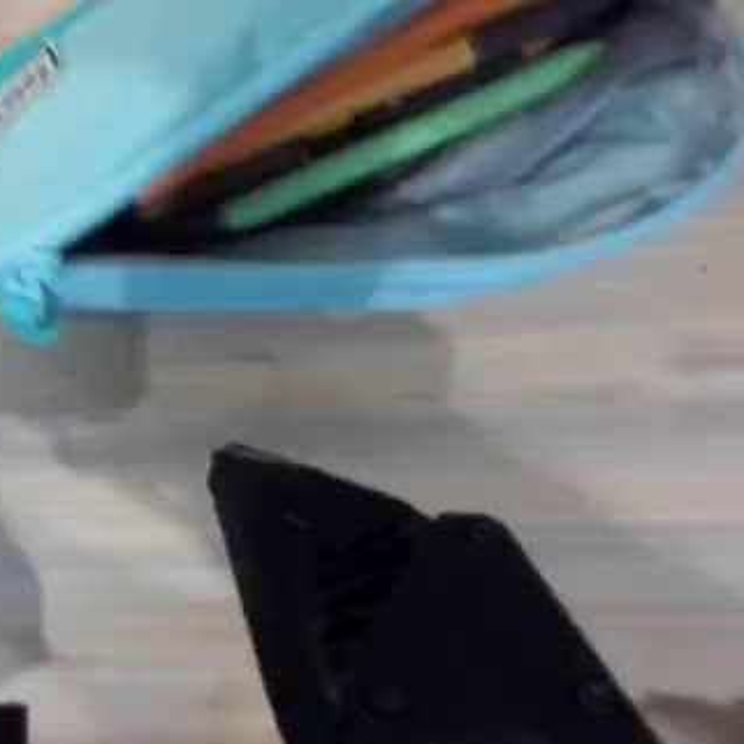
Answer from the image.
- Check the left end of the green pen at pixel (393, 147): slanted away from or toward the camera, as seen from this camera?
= toward the camera
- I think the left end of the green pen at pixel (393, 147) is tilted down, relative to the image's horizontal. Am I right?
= yes
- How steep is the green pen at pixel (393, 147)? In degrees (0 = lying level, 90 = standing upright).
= 4°
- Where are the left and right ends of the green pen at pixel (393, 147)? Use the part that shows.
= (219, 226) and (605, 52)
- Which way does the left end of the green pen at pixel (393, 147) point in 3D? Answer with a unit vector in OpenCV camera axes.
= x=-0.91, y=0.38, z=-0.14
